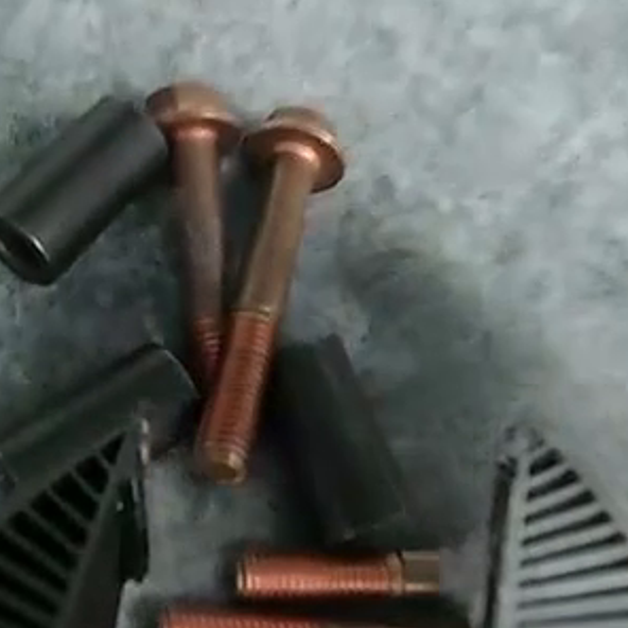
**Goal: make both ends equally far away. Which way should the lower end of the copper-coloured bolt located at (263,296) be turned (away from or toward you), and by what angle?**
turn it 31 deg away from me

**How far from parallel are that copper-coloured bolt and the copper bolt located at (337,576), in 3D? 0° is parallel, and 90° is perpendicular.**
73 deg

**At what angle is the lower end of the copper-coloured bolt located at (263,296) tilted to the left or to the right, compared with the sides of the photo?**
15 deg left

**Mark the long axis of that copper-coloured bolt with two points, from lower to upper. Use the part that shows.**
(214,479) and (313,110)

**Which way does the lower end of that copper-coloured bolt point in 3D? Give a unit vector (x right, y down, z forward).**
[-0.20, 0.85, -0.49]

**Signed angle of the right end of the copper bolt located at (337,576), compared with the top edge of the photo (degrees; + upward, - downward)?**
0

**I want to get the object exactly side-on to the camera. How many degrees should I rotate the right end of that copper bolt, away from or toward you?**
turn it 19 deg toward me

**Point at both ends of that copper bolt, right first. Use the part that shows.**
(441,576) and (236,576)

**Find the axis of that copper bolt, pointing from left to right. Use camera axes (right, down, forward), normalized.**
[0.95, 0.05, 0.30]

